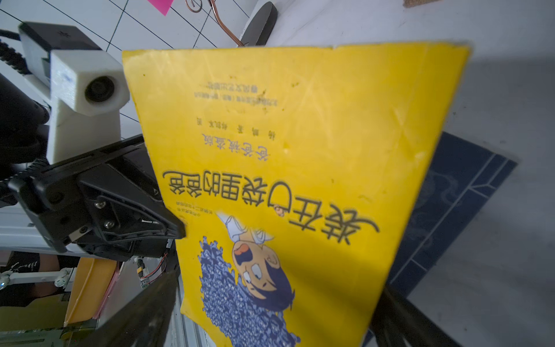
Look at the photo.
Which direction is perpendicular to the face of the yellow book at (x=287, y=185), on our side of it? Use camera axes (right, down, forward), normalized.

(-0.47, 0.33, -0.82)

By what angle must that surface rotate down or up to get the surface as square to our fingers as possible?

Turn it 4° down

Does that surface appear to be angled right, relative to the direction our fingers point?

No

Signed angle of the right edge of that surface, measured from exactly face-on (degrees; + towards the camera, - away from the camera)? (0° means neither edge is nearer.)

27

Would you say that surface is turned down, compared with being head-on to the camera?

Yes

